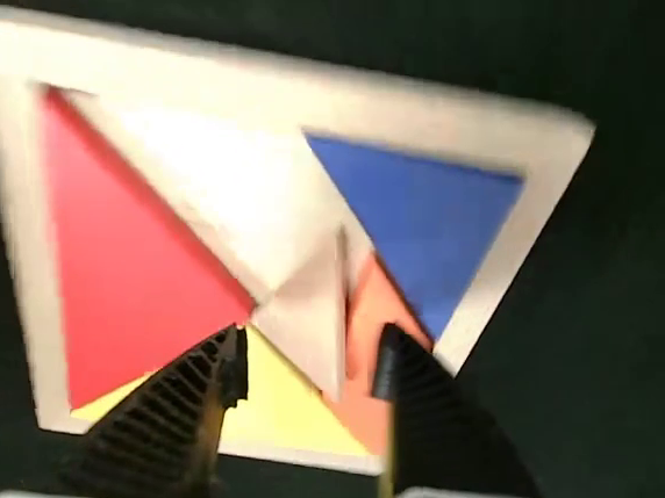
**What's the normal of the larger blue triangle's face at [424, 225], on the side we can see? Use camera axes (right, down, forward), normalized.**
[0.03, 0.53, -0.85]

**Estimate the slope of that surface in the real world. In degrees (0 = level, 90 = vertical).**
2°.

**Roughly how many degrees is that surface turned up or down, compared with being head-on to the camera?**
Down by 30°.

